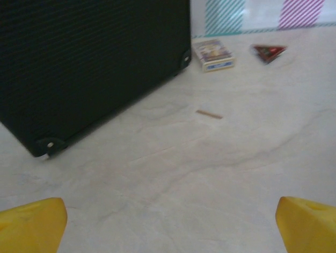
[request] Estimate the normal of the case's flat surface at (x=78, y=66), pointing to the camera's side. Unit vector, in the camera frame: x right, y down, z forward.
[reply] x=0.70, y=0.50, z=-0.52
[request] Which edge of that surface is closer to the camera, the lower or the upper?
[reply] The upper edge.
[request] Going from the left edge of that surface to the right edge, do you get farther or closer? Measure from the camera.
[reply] Farther.
